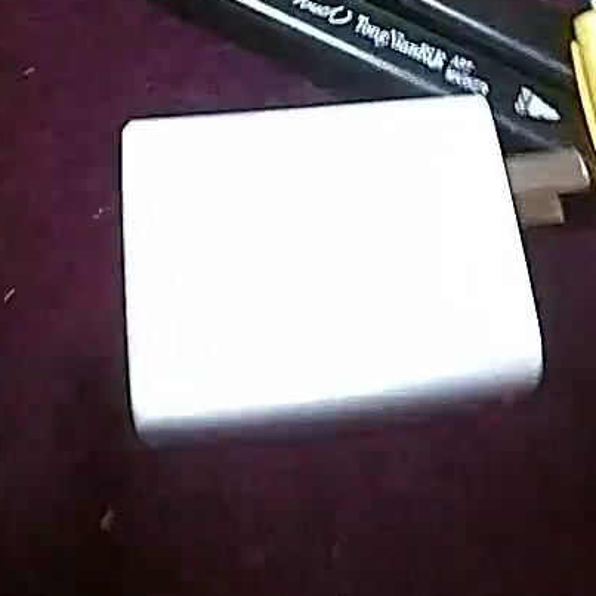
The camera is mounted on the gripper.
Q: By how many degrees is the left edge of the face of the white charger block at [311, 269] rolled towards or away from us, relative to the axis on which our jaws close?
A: Towards us by 3°
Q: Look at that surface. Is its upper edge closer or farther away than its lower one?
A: Farther away
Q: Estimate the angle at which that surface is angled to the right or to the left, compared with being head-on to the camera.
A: To the right by 3°
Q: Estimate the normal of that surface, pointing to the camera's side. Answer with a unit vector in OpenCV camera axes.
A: (0.04, -0.23, -0.97)
